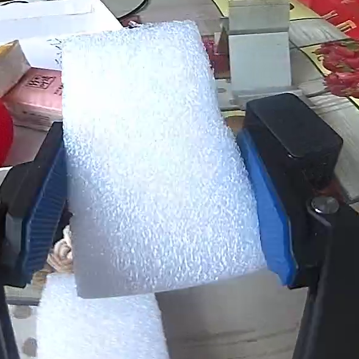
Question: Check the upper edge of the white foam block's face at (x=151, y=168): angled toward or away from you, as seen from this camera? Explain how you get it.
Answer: Normal (right, down, forward): [0.03, -0.23, -0.97]
Result: Away from me.

